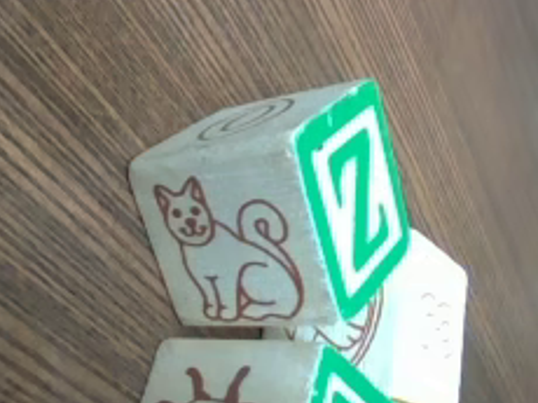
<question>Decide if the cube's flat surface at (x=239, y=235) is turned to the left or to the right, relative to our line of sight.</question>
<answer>left</answer>
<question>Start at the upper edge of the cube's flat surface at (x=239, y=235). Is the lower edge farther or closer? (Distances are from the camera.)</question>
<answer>farther</answer>
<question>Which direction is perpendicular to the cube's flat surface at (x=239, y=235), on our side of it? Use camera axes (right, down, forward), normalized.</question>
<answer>(-0.46, 0.37, -0.81)</answer>
